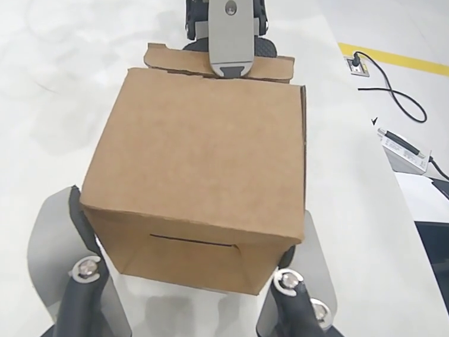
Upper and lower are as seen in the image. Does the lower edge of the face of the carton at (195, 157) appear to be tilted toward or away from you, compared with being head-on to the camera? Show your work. Normal (right, down, forward): [0.12, -0.56, -0.82]
Result: toward
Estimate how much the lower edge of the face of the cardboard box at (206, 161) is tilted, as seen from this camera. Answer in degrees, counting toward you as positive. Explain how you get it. Normal (right, down, forward): [0.12, -0.56, -0.82]
Result: 36
